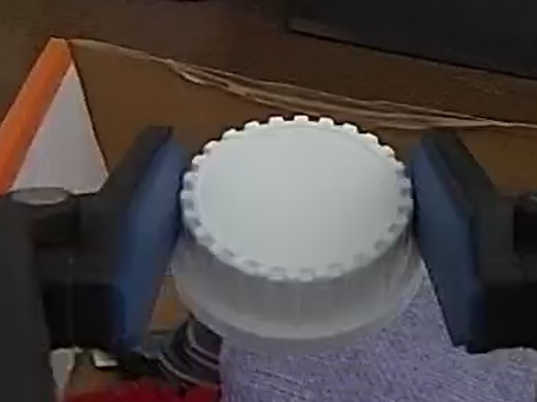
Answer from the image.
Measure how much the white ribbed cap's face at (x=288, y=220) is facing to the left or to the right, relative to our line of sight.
0°
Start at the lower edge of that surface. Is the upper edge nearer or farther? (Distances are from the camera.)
Farther
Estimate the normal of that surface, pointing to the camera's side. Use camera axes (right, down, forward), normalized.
(-0.01, -0.63, -0.78)
